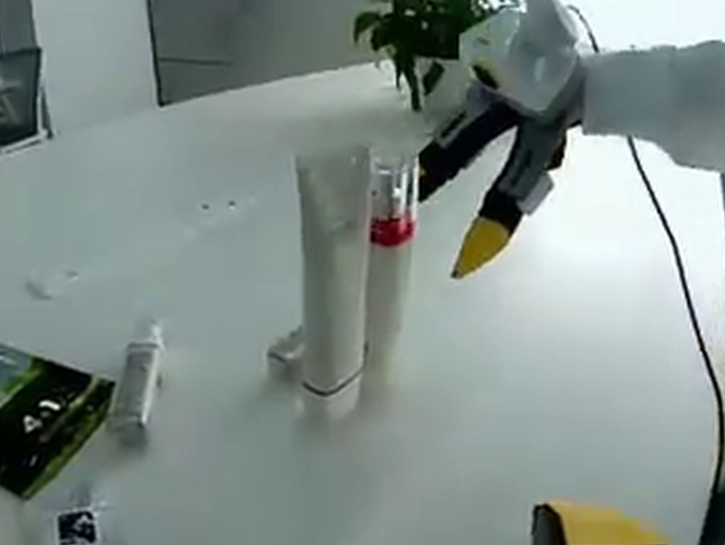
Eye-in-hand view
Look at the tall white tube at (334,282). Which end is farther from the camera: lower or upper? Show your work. Ends: lower (328,417); upper (335,146)
Axis, upper to lower (right, down, forward): [-0.05, 0.87, 0.48]
Result: Lower.
